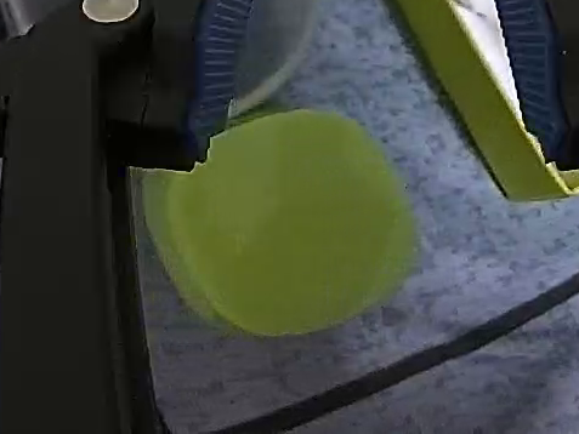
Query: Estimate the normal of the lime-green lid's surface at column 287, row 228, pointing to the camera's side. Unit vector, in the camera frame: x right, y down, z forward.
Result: [0.22, 0.02, -0.98]
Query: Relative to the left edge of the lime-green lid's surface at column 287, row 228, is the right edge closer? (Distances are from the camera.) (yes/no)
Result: no
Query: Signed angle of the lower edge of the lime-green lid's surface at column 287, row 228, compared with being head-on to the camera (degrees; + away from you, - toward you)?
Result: 2
